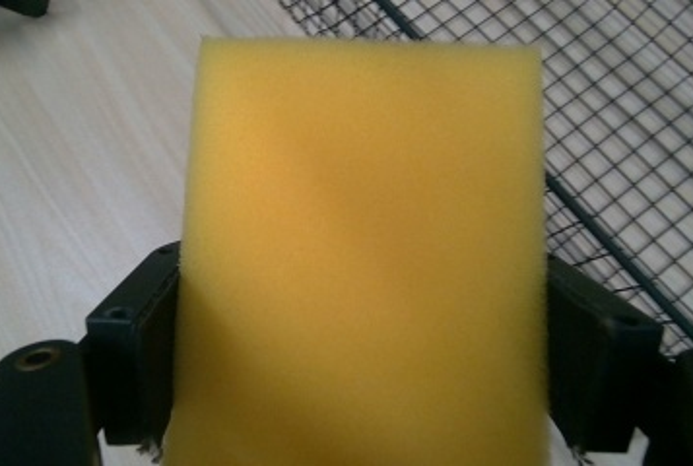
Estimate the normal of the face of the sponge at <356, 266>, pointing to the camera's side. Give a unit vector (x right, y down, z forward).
[0.06, -0.03, -1.00]
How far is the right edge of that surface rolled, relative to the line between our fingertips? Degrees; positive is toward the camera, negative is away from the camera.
2
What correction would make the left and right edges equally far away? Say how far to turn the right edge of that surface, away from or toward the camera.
turn it toward the camera by 5 degrees
